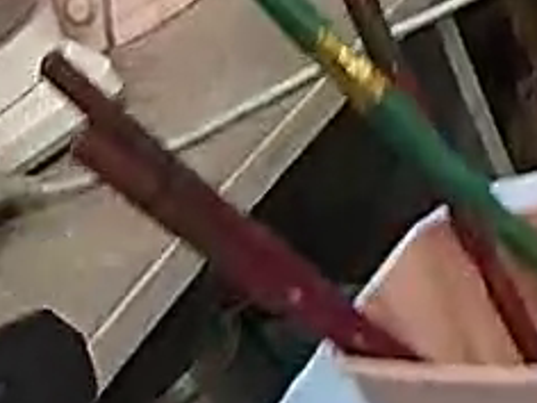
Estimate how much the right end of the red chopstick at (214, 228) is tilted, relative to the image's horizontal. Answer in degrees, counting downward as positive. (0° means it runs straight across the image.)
39
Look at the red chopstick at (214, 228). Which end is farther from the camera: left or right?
the right end
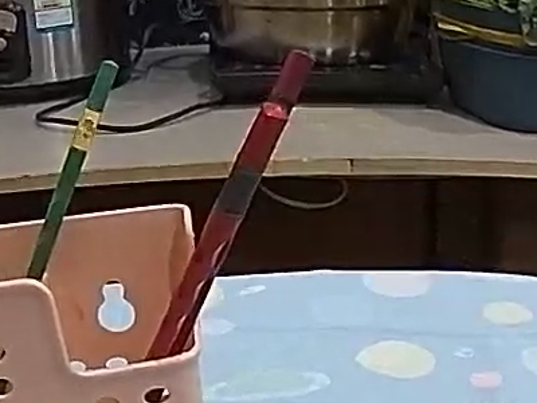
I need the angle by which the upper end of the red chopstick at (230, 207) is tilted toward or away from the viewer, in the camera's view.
toward the viewer by 4°
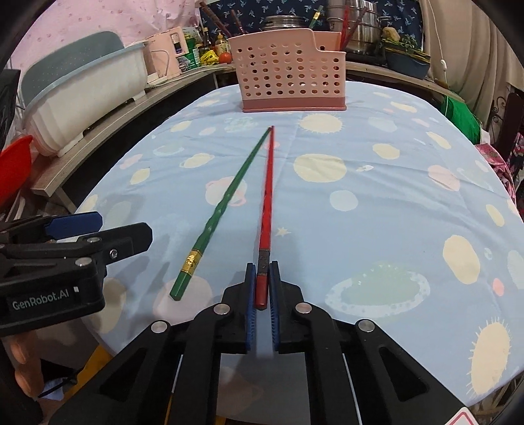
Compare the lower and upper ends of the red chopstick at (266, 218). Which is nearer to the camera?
the lower end
